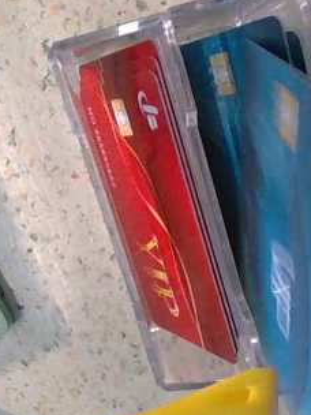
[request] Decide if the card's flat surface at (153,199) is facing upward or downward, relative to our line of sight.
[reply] Down.
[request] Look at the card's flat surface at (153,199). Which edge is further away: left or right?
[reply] Left.
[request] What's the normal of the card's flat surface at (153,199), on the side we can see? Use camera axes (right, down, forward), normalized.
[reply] x=-0.84, y=0.35, z=-0.41
